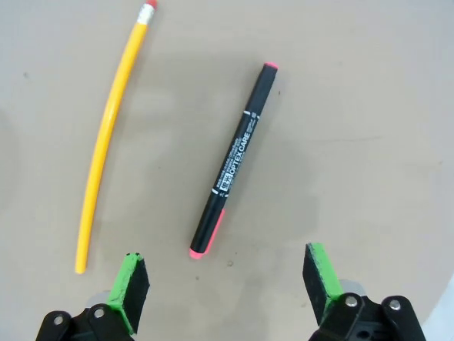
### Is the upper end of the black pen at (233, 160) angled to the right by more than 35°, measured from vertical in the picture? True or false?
false

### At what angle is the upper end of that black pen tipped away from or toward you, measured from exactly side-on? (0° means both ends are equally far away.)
toward by 8°

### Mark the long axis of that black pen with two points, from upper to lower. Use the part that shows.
(271, 62) and (194, 258)

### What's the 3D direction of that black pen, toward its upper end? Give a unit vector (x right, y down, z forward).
(0.36, -0.92, -0.16)

